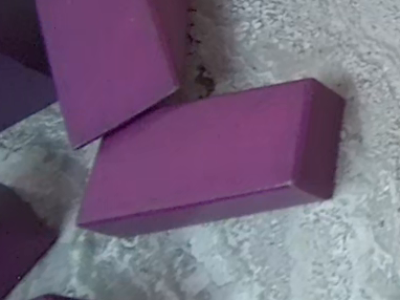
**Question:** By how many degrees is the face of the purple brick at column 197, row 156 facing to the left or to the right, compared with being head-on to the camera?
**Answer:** Left by 44°.

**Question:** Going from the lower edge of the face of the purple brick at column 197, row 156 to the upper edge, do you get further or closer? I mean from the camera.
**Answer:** Further.

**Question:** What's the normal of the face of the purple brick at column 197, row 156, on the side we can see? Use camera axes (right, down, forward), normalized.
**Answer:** (-0.64, -0.36, -0.67)

